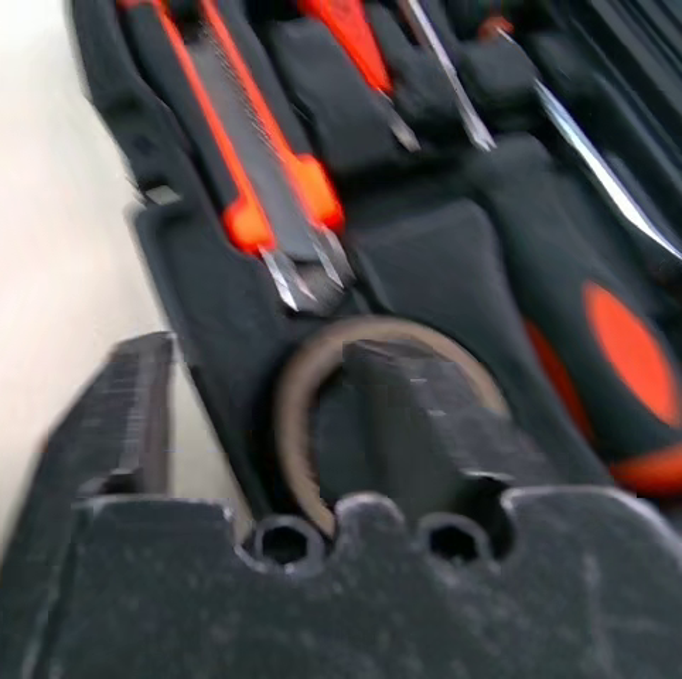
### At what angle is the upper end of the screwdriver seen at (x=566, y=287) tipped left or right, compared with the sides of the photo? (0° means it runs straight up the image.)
28 degrees left

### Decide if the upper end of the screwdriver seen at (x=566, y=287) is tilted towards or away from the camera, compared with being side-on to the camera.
away from the camera

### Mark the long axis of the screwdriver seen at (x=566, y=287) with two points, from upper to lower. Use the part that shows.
(x=470, y=104) and (x=674, y=494)

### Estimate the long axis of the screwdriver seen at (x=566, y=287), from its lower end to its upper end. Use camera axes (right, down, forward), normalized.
x=-0.32, y=-0.91, z=0.27

